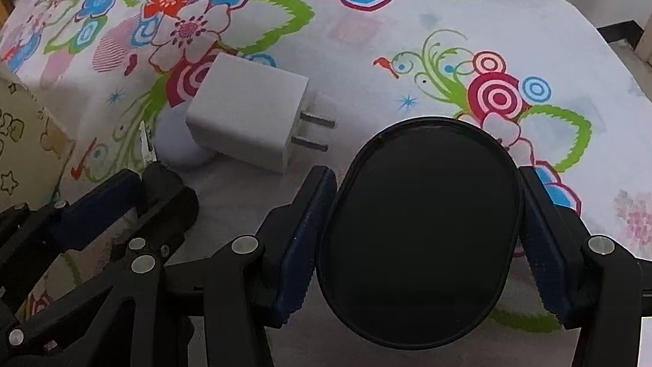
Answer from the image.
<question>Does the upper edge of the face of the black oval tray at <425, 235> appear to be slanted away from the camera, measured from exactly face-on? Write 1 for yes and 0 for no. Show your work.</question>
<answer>Normal (right, down, forward): [-0.27, -0.37, -0.89]
Result: 1</answer>
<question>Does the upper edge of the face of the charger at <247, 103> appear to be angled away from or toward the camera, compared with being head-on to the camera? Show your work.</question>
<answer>Normal (right, down, forward): [0.08, -0.33, -0.94]
Result: Away</answer>
